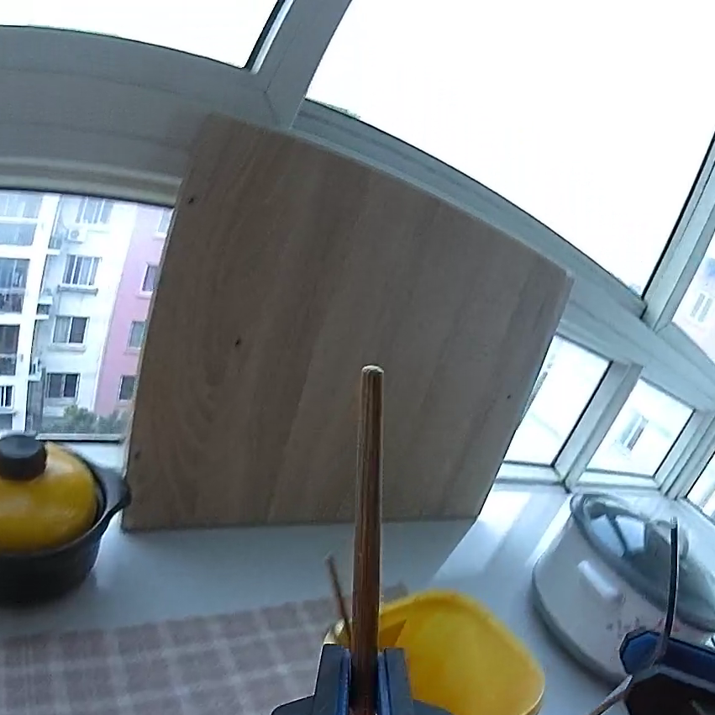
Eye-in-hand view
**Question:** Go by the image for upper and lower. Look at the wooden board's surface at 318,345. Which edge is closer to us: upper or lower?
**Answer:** Upper

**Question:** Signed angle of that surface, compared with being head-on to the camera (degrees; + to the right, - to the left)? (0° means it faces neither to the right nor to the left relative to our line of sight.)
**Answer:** 29

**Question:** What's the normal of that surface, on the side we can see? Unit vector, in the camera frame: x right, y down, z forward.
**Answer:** x=0.53, y=0.29, z=-0.80

